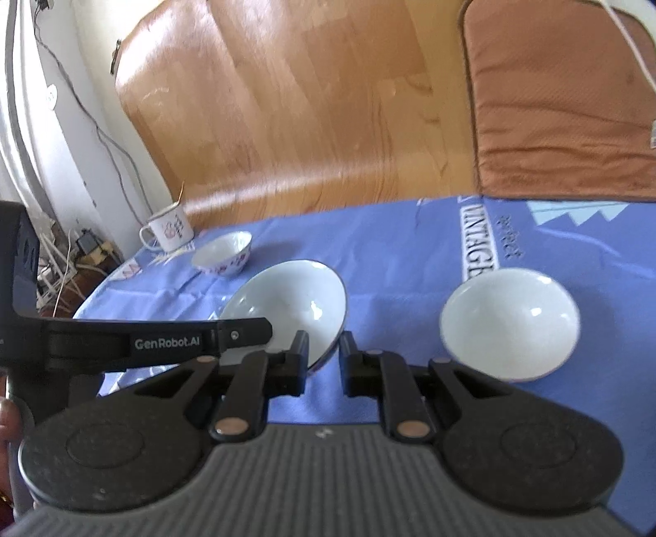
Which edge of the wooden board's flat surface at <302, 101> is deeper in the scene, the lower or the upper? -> Lower
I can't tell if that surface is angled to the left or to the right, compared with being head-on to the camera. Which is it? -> Left
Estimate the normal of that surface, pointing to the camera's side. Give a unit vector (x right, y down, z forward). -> [-0.34, 0.61, -0.71]
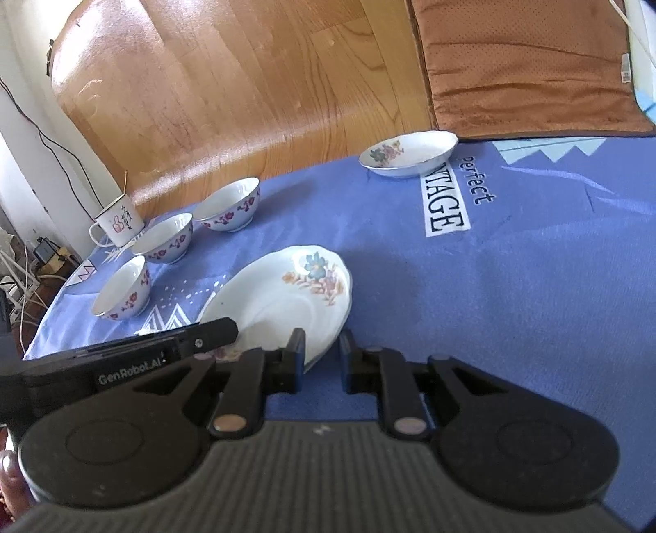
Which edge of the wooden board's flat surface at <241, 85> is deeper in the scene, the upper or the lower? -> Lower
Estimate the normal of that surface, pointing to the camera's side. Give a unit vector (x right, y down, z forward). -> [-0.20, 0.70, -0.69]
